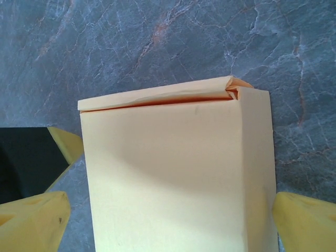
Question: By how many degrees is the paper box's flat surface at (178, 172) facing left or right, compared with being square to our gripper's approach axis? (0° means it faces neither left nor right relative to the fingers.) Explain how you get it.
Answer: Normal (right, down, forward): [-0.56, 0.11, -0.82]
Fingers: [0.01, -0.44, 0.90]
Result: 35° left

